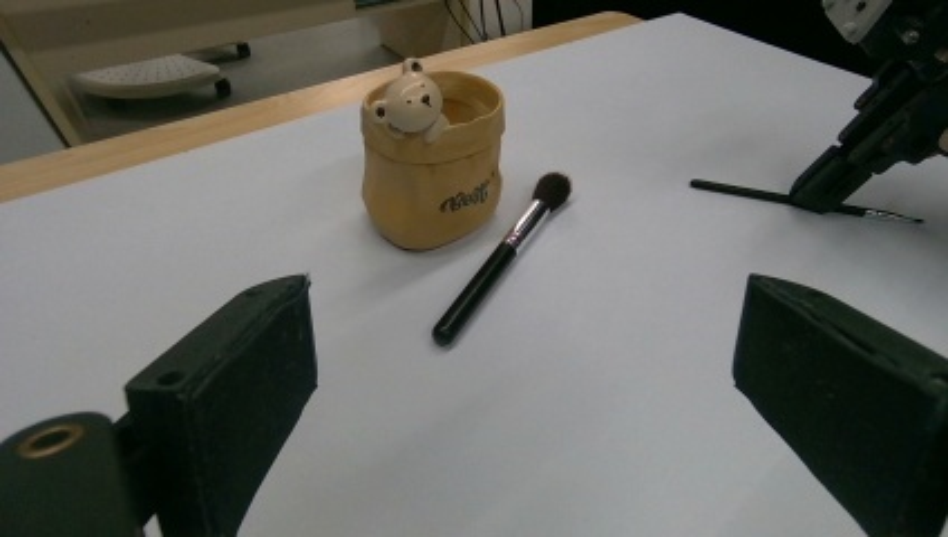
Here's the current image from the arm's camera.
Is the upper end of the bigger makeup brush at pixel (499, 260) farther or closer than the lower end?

Farther

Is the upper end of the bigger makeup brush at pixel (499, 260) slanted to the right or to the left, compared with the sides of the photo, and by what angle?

To the right by 37 degrees

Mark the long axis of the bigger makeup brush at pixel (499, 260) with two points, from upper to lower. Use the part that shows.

(564, 175) and (436, 343)

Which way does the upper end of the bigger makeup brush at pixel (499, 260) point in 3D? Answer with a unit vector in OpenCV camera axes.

(0.50, -0.62, 0.61)

